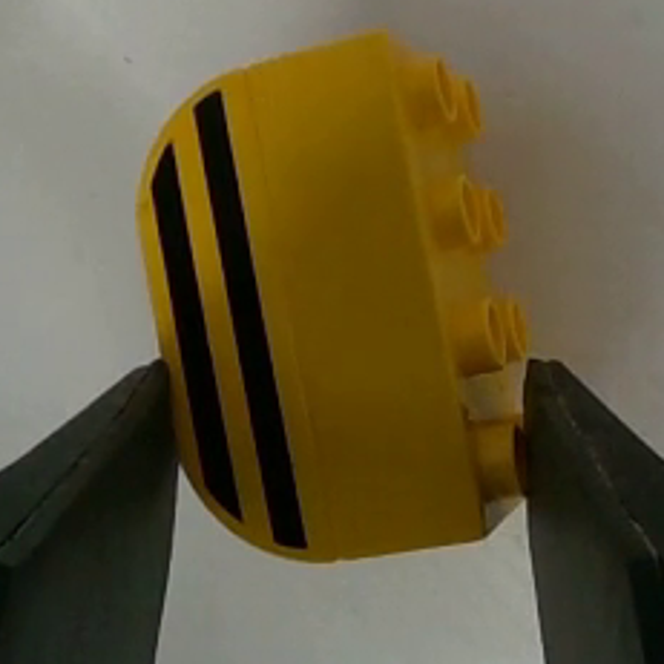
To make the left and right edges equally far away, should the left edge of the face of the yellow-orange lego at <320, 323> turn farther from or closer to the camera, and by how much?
Turn it 18 deg closer to the camera.
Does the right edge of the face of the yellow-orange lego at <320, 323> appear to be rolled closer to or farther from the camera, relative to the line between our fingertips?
Closer.
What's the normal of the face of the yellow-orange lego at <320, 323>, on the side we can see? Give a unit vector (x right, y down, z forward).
(-0.29, 0.02, -0.96)
